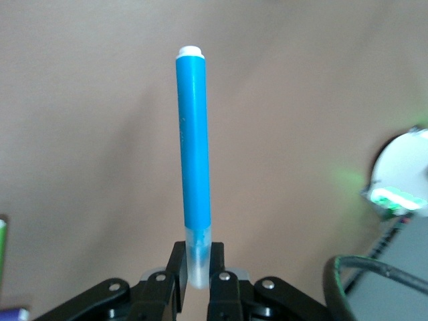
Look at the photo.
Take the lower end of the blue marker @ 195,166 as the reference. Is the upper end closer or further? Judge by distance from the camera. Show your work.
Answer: Ends: upper 190,45; lower 201,288
Axis, lower to upper (right, down, forward): [-0.03, -0.99, -0.15]
Result: closer
